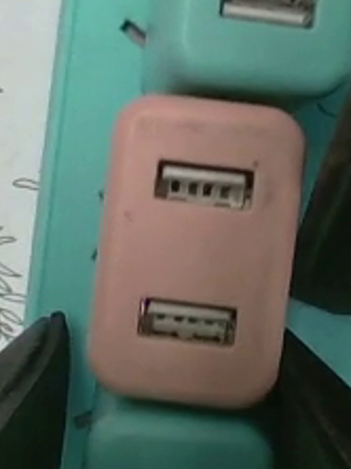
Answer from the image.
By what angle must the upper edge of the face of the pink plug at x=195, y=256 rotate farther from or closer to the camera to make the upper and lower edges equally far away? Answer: Turn it 4 degrees farther from the camera
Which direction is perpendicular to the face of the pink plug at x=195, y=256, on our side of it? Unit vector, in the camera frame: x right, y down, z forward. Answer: x=-0.01, y=0.04, z=-1.00
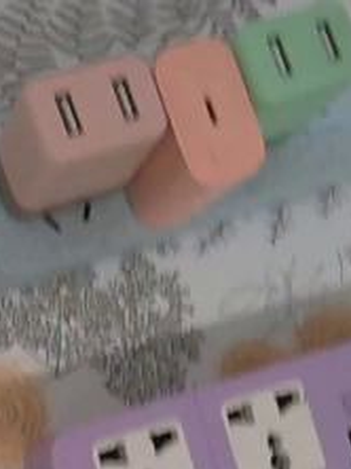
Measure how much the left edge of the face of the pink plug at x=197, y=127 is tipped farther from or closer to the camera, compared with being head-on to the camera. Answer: 28 degrees closer to the camera
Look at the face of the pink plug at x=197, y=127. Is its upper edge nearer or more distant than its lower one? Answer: More distant
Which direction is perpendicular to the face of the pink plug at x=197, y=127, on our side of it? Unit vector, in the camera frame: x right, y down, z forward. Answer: x=0.42, y=-0.29, z=-0.86
